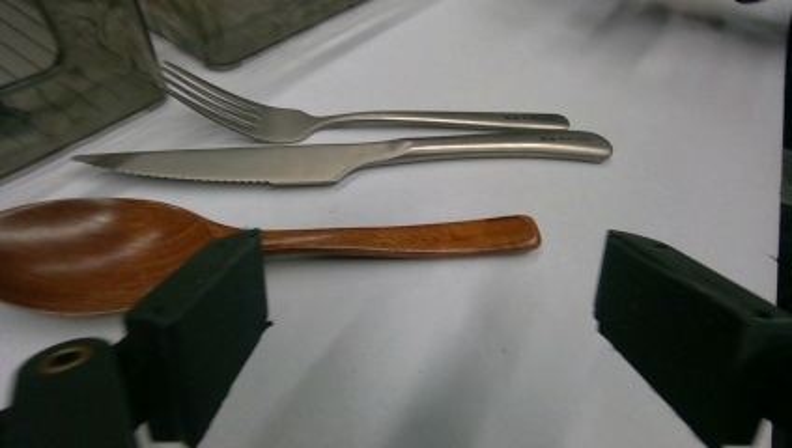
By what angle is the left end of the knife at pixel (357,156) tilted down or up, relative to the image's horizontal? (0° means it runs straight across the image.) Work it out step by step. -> Ends: left (76,176); right (612,138)
Result: 4° down.
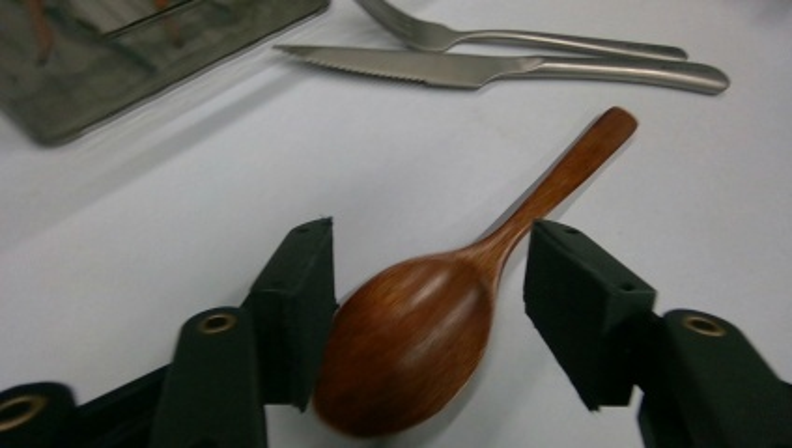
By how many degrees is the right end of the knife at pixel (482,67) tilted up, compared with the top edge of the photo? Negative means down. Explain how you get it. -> Ends: right (731,75); left (276,61)
Result: -2
